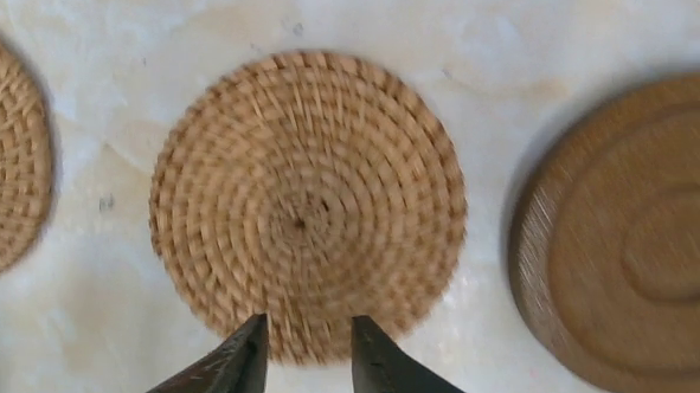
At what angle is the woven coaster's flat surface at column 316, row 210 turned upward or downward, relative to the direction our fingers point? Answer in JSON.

{"direction": "up", "degrees": 36}

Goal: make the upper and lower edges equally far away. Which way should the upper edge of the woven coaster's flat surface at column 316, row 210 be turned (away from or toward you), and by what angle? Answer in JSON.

{"turn": "away", "degrees": 8}

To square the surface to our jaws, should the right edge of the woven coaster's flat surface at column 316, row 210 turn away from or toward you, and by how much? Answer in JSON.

{"turn": "away", "degrees": 4}

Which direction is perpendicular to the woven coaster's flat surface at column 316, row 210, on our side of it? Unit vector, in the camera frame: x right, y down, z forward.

(0.01, 0.11, -0.99)

